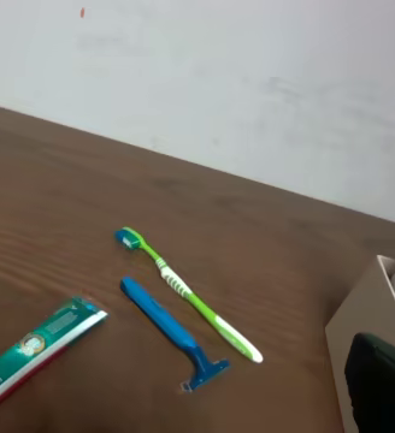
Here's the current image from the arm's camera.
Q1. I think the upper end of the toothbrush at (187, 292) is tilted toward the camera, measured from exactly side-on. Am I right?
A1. No.

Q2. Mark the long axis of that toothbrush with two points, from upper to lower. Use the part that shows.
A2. (122, 226) and (258, 364)

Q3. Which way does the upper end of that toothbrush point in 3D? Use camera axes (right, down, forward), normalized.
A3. (-0.66, -0.55, 0.52)

